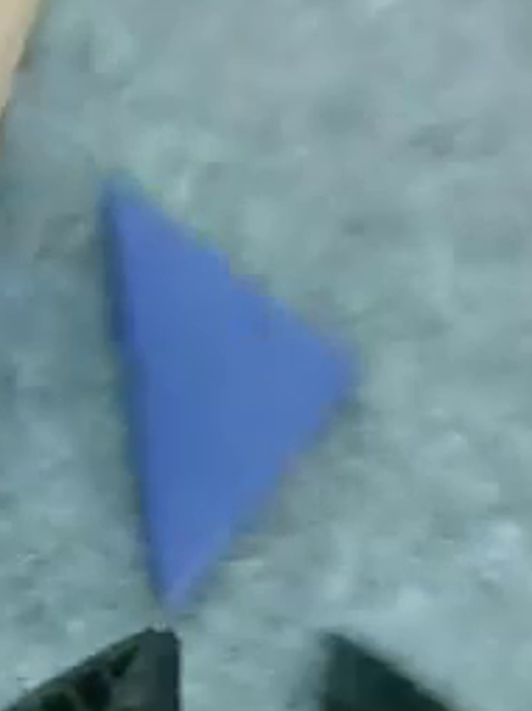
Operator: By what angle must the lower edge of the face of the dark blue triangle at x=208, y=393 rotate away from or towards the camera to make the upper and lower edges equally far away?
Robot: Turn it 8° away from the camera.
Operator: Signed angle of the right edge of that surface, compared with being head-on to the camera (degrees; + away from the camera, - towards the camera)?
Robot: -4
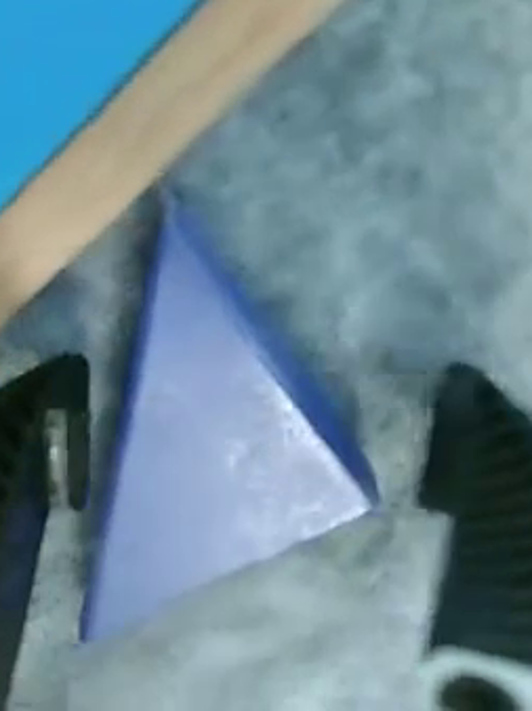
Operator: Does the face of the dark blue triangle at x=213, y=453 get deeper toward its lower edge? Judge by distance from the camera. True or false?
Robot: True.
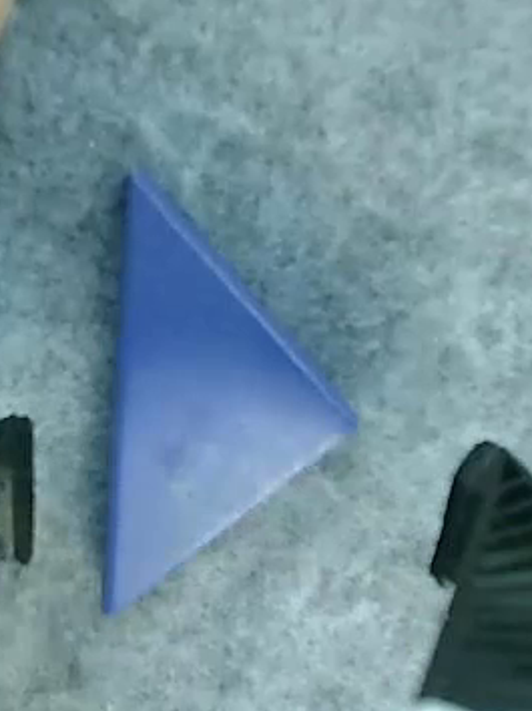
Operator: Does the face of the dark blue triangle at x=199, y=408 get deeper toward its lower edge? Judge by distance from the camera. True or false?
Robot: True.
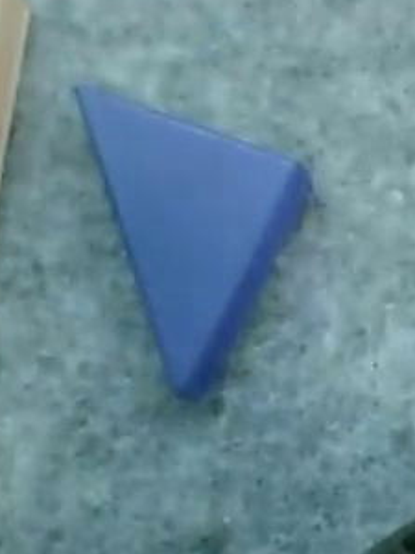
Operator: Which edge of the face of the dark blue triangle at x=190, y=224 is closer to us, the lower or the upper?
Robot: Lower.
